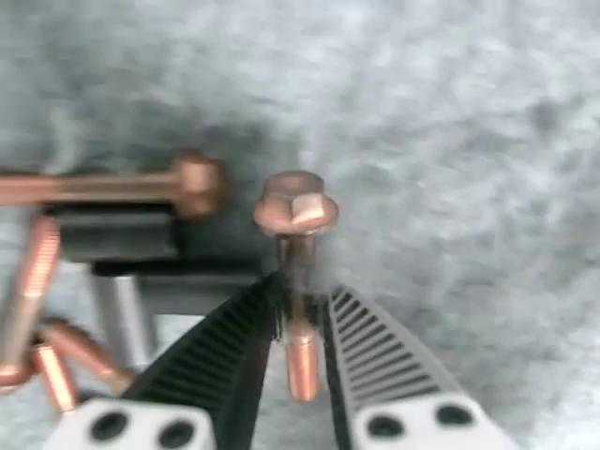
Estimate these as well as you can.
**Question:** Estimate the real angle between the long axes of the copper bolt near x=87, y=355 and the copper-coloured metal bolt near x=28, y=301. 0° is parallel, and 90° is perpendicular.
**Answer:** 69 degrees

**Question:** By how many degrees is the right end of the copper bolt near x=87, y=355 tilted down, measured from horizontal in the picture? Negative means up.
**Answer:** 38

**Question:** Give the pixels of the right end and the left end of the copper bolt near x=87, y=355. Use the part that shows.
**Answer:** x=128, y=387 and x=45, y=323

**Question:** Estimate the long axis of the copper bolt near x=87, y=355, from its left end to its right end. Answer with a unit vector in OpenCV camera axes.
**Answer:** (0.69, 0.69, 0.22)

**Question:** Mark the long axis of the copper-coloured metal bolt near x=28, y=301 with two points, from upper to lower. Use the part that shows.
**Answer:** x=50, y=216 and x=6, y=393

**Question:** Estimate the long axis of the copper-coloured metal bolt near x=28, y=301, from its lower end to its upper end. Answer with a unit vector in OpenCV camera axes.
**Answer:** (0.42, -0.84, -0.34)

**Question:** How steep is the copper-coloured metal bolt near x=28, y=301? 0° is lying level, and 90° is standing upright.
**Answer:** 2 degrees

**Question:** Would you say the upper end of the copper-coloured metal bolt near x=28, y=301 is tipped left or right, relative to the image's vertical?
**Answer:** right

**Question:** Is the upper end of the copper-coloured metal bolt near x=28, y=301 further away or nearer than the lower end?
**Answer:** nearer

